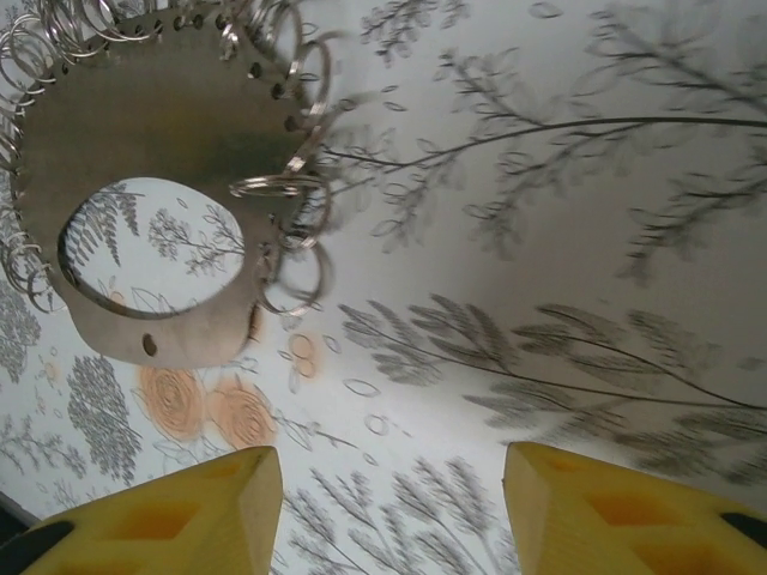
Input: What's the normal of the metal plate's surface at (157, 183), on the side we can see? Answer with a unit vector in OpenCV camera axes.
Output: [-0.51, 0.20, -0.83]
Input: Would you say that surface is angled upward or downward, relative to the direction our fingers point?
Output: up
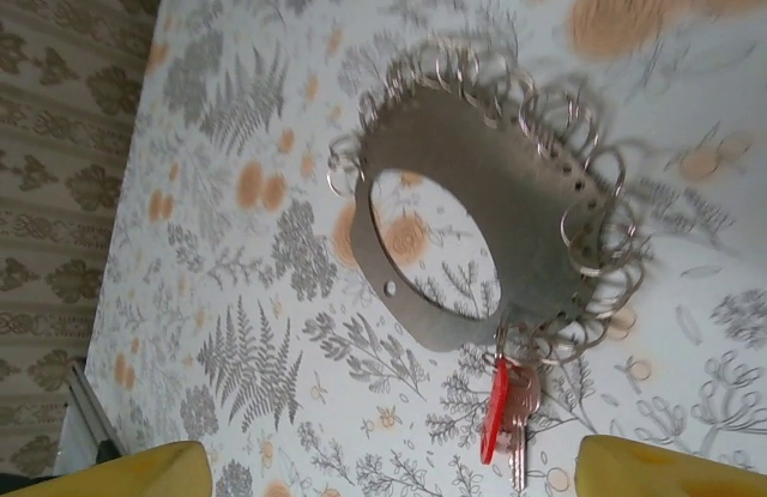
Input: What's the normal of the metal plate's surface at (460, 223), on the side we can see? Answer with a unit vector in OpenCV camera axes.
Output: [-0.70, -0.15, -0.69]
